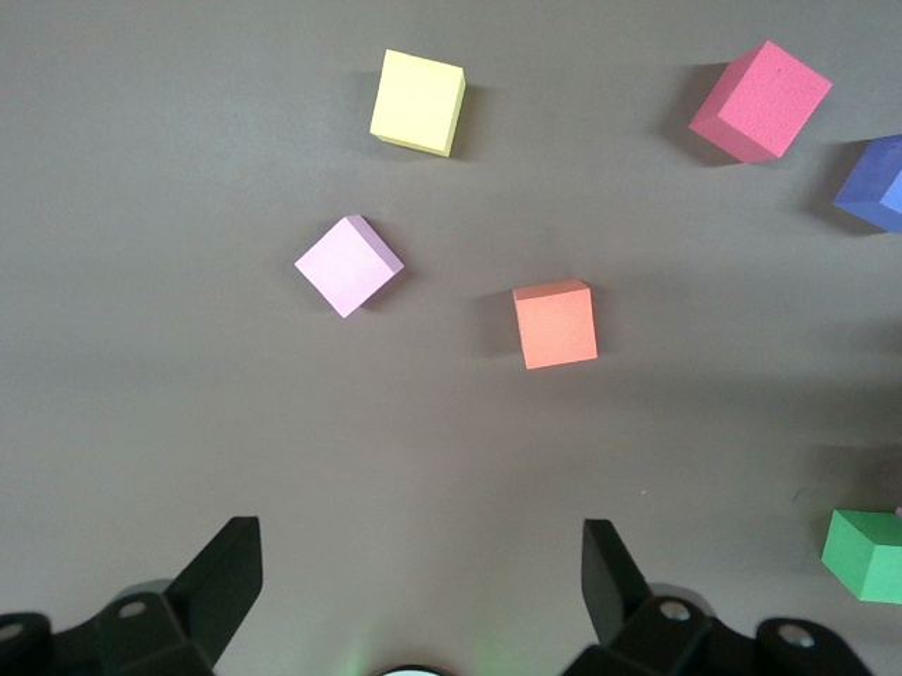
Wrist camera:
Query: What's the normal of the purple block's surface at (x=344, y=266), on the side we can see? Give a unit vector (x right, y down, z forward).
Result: (-0.06, 0.24, -0.97)
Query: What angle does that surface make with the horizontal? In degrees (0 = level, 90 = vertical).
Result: 0 degrees
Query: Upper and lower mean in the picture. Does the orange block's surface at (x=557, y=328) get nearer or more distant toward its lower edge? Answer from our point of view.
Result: more distant
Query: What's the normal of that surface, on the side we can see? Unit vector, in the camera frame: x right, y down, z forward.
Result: (-0.05, 0.24, -0.97)
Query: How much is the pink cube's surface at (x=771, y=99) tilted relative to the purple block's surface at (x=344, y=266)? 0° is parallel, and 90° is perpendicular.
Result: 0 degrees
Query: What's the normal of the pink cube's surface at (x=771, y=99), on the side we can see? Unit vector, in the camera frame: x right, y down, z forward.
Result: (-0.06, 0.24, -0.97)
